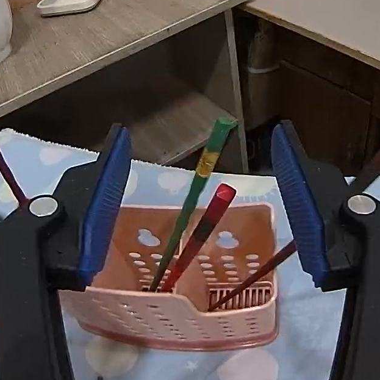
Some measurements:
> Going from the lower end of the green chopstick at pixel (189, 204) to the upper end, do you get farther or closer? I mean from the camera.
Closer.
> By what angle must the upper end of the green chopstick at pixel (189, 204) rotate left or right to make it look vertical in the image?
Turn it left by 23 degrees.
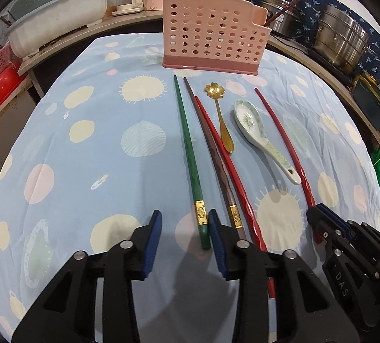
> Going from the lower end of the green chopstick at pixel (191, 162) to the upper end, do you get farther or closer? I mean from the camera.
Farther.
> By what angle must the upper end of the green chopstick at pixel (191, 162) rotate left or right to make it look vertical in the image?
Turn it right by 11 degrees.
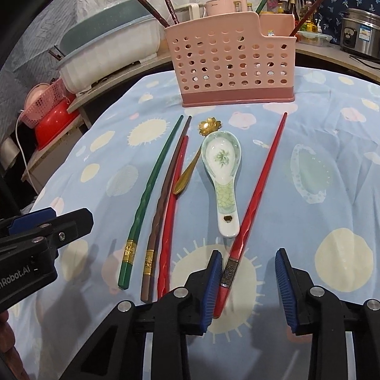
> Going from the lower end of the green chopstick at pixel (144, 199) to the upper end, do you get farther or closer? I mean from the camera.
Farther.
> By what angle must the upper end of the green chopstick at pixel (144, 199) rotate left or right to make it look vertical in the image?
Turn it left by 19 degrees.
